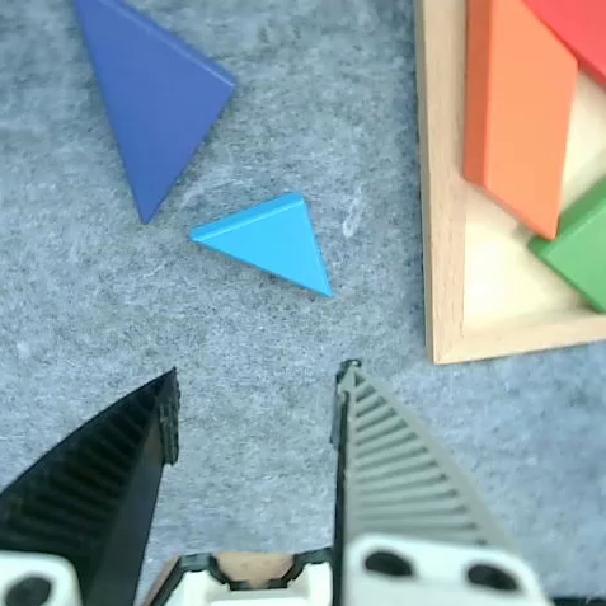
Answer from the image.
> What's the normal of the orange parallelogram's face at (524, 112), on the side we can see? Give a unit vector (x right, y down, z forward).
x=0.14, y=0.57, z=-0.81
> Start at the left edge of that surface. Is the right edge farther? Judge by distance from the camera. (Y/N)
Y
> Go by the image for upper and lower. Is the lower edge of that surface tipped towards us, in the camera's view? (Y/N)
N
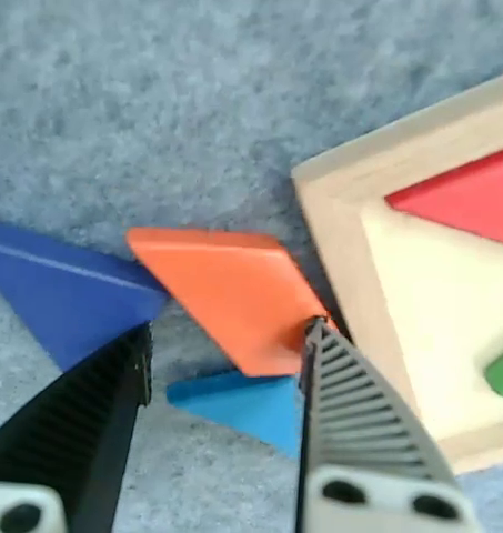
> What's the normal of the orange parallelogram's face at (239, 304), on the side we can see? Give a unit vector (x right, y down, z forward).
x=0.16, y=0.67, z=-0.72
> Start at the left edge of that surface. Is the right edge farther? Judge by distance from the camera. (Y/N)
Y
